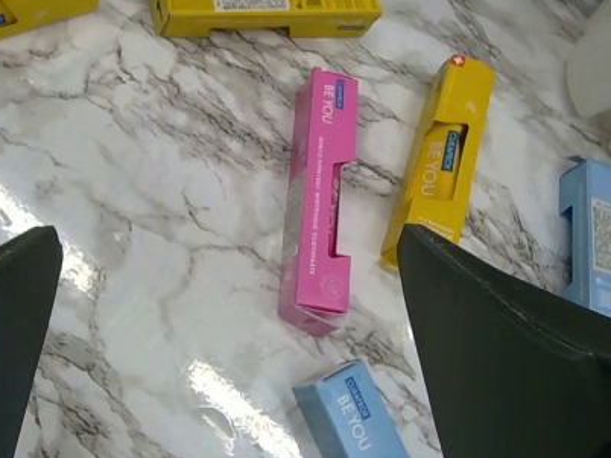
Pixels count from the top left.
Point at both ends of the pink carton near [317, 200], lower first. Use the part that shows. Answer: [306, 333] and [327, 69]
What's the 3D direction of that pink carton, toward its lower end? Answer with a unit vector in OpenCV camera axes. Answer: x=-0.09, y=0.94, z=-0.32
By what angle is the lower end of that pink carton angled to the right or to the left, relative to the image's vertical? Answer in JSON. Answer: {"direction": "left", "degrees": 5}
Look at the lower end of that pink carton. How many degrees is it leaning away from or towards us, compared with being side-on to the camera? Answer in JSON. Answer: {"direction": "towards", "degrees": 23}
